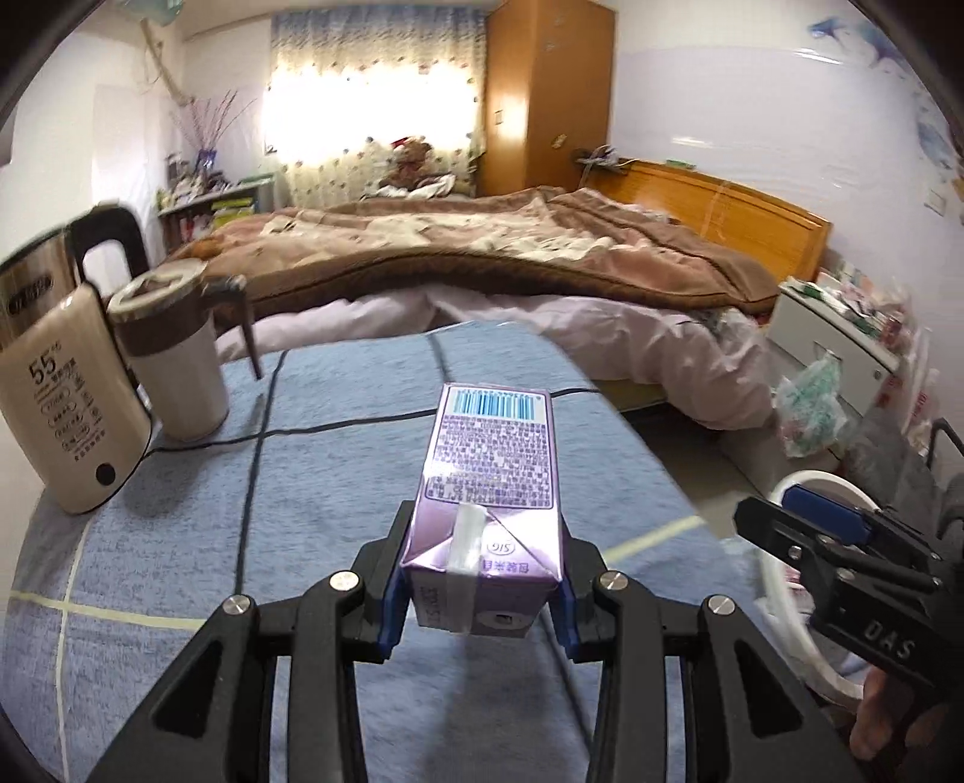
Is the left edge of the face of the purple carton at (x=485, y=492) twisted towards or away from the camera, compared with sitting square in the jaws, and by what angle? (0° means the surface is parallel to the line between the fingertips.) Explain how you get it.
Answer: Normal (right, down, forward): [0.10, -0.78, -0.62]
Line between the fingertips: [1.00, 0.01, 0.03]
Result: 5° towards
